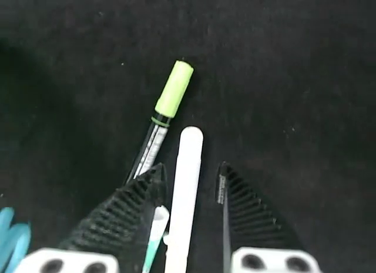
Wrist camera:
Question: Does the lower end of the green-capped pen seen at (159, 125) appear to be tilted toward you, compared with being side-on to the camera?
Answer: no

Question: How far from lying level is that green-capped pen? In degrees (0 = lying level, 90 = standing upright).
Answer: 0 deg

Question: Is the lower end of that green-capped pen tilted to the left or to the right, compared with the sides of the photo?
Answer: left

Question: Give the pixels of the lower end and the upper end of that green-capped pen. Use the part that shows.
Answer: (131, 187) and (186, 62)

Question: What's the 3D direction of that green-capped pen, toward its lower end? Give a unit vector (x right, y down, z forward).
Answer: (-0.42, 0.87, 0.28)

